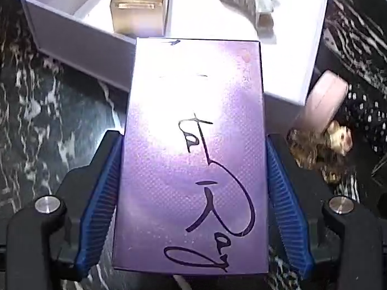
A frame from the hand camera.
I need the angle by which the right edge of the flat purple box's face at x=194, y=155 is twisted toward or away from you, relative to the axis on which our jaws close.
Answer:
away by 1°
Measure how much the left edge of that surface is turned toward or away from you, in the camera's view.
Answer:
toward by 2°
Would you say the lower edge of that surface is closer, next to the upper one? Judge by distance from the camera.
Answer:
yes
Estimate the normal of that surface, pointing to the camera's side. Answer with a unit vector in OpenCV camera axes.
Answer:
x=0.03, y=-0.27, z=-0.96
